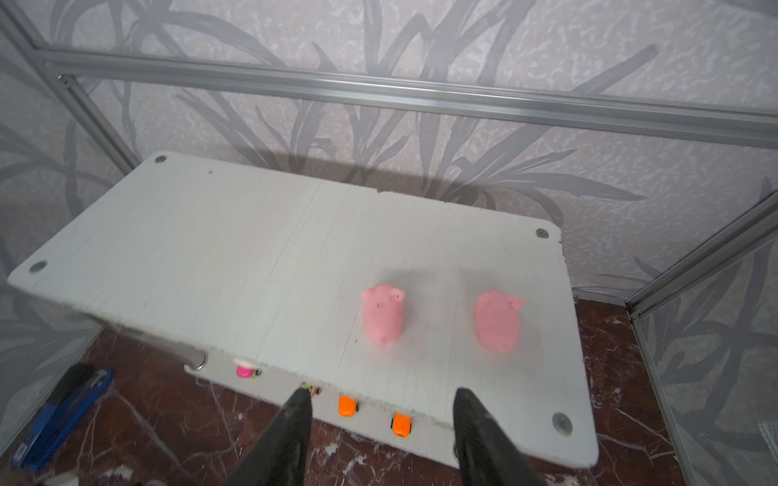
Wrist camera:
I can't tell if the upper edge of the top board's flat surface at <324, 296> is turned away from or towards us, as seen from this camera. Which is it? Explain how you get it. Normal (right, down, forward): [0.01, -0.62, -0.78]
Result: away
